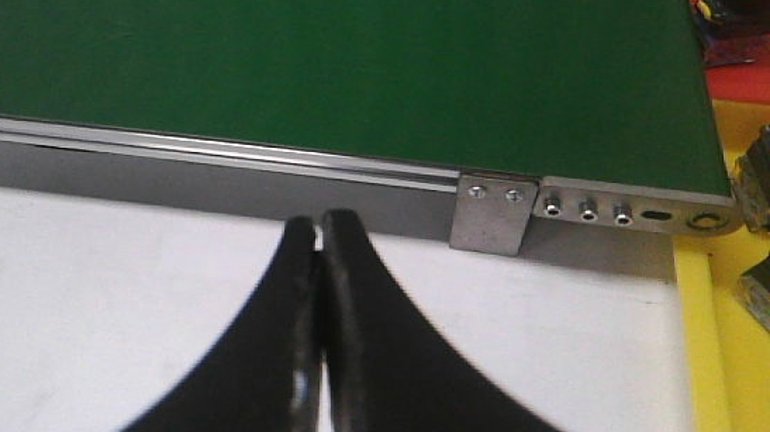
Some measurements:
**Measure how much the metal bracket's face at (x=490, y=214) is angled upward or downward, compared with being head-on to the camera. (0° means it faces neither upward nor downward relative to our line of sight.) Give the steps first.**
Normal (right, down, forward): (-0.13, 0.86, -0.49)
Result: 60 deg downward

